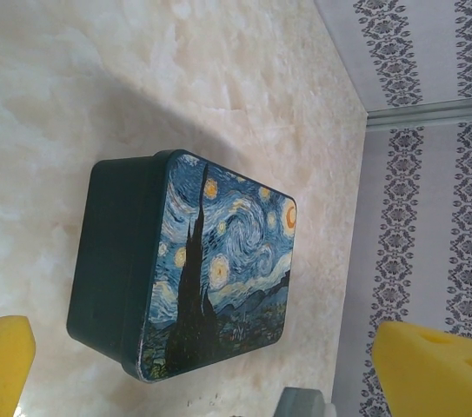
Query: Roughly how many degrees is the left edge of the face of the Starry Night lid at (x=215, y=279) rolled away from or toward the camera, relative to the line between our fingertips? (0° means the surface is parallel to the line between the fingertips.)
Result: 51 deg toward
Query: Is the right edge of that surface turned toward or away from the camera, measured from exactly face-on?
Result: away
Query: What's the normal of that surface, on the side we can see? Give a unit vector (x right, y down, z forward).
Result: x=0.83, y=0.04, z=-0.55
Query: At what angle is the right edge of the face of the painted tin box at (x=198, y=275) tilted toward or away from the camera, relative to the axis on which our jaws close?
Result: 51 deg away
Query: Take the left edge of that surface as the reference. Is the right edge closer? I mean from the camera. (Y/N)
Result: N
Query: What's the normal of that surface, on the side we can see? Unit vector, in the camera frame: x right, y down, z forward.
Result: x=0.83, y=0.04, z=-0.55
